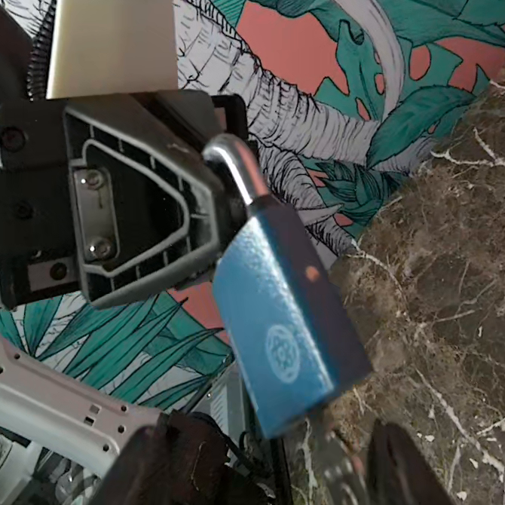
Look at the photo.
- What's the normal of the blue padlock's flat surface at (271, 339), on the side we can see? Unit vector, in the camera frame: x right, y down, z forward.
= x=-0.75, y=0.11, z=-0.66
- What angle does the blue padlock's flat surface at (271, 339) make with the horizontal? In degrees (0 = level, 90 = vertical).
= 44°.
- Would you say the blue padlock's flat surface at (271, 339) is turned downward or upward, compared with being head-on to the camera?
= Down.
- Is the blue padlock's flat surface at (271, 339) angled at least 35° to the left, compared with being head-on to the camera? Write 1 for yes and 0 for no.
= 1
